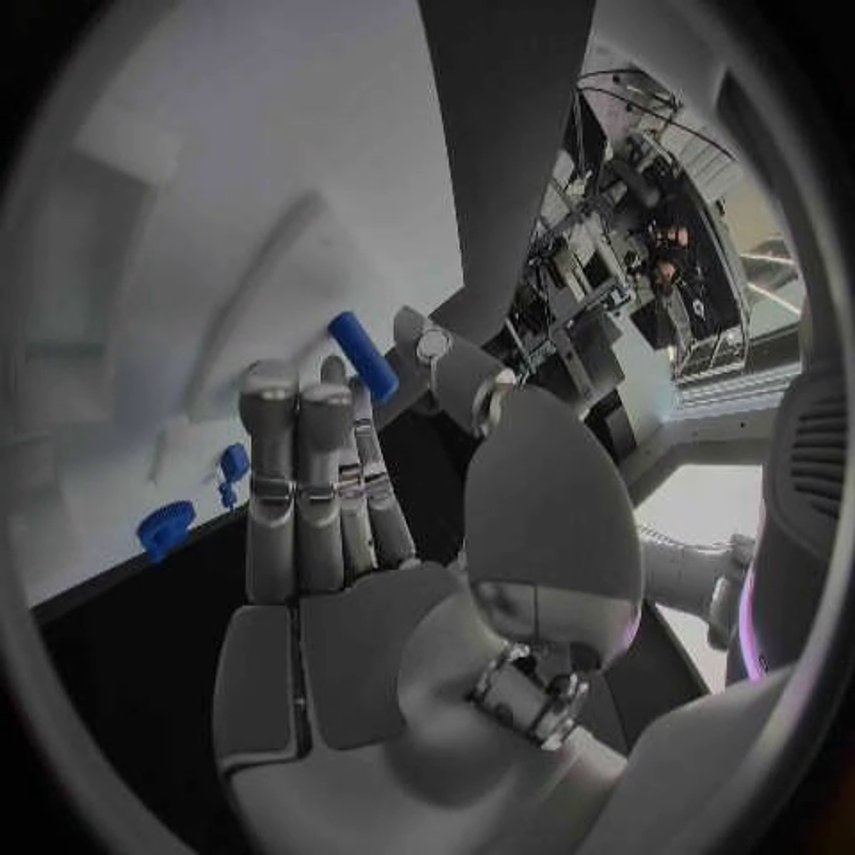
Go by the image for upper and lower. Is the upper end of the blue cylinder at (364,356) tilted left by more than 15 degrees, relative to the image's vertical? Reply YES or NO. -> YES
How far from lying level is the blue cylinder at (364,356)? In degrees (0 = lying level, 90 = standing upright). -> 82 degrees
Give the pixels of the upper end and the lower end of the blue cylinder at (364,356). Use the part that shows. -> (338,315) and (391,397)
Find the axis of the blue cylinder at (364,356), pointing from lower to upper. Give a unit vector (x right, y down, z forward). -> [-0.63, -0.77, -0.09]
